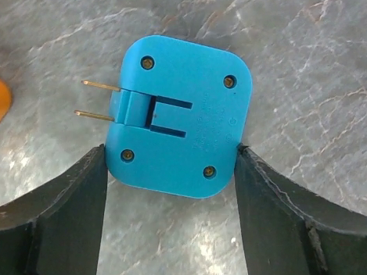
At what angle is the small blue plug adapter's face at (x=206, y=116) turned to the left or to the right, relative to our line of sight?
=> 11 deg right
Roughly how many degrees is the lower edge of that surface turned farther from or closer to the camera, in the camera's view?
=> 3 deg farther
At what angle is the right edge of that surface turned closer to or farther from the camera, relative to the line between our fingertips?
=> 6 deg farther
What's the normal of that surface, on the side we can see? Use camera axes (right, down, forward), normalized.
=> [0.12, 0.11, -0.99]
